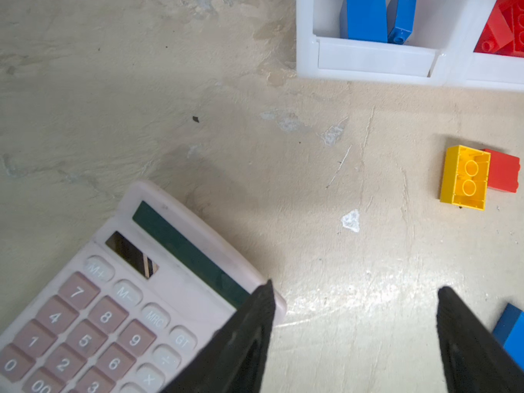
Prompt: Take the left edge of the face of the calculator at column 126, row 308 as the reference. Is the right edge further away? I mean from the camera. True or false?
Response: False

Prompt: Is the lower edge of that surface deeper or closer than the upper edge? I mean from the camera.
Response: Deeper

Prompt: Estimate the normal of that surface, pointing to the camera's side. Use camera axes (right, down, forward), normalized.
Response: x=-0.20, y=0.14, z=-0.97

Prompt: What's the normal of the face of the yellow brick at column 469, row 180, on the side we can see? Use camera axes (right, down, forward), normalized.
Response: x=-0.23, y=-0.03, z=-0.97

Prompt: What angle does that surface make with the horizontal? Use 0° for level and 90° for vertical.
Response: 8°

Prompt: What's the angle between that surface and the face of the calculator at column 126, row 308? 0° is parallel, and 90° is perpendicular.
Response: 10°

